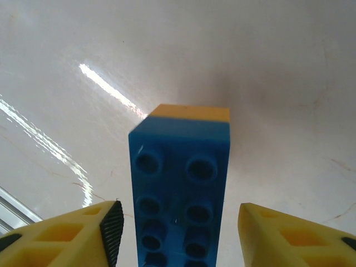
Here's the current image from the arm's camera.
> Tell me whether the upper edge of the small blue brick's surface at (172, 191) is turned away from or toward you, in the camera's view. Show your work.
Normal (right, down, forward): x=-0.18, y=0.34, z=-0.92
Result: toward
